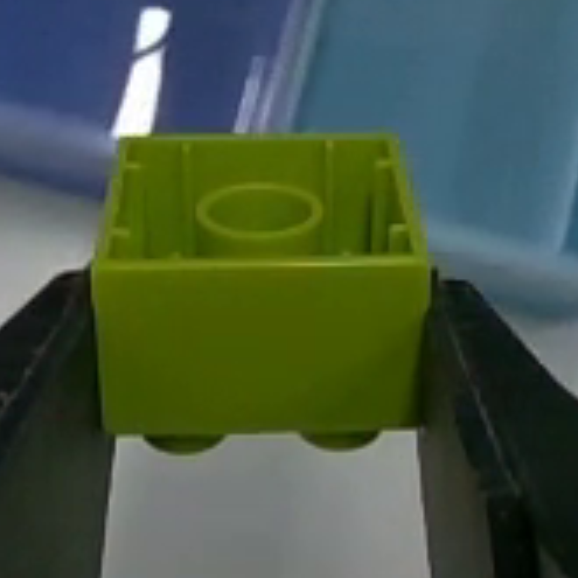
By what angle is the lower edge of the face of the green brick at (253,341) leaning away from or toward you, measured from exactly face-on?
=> away by 32 degrees
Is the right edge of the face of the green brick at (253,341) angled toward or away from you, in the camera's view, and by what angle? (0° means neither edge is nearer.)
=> toward by 4 degrees
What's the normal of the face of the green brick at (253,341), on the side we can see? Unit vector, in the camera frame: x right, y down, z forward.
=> x=-0.03, y=0.49, z=-0.87
